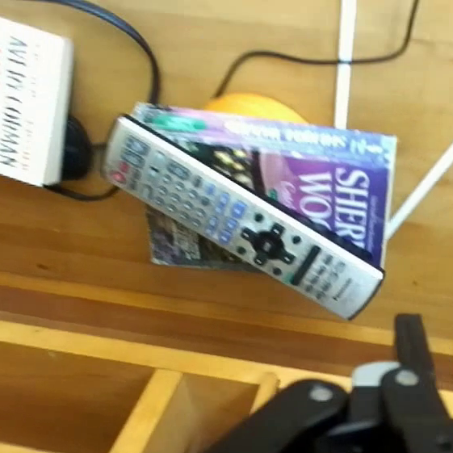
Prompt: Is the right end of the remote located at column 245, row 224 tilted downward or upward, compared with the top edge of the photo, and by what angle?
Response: 31° down

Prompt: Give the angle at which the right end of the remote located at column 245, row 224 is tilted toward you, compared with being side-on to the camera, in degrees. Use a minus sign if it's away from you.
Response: 2

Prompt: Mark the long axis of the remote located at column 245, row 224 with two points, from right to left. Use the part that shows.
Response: column 372, row 299 and column 105, row 141

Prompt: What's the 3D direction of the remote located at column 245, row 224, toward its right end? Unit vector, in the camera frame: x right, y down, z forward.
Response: x=0.86, y=0.51, z=-0.06

